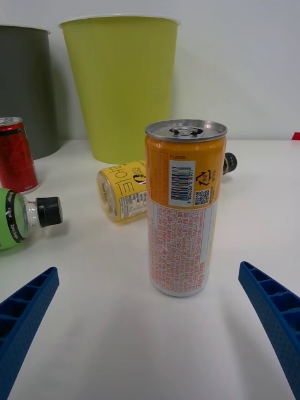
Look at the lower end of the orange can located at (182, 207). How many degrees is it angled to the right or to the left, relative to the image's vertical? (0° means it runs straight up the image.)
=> 2 degrees left
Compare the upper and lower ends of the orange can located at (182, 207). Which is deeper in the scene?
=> Lower
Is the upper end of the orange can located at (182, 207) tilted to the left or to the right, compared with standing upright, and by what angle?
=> 1 degree left
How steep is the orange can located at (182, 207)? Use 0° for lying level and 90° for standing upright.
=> 89 degrees
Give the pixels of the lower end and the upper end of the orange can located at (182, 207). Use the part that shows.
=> (179, 296) and (185, 119)
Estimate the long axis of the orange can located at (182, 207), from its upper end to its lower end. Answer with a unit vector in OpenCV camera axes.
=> x=0.04, y=0.86, z=0.51
